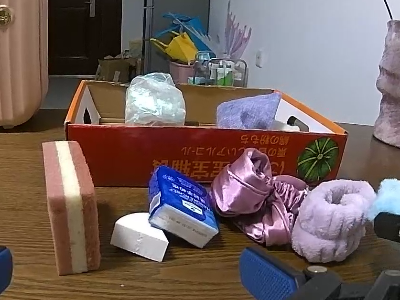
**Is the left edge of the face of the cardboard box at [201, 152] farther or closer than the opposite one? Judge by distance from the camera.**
Closer

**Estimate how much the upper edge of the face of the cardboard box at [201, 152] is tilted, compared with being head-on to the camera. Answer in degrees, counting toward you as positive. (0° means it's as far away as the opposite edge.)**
26

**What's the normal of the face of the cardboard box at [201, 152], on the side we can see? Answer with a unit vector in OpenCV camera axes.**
x=0.22, y=0.43, z=-0.88

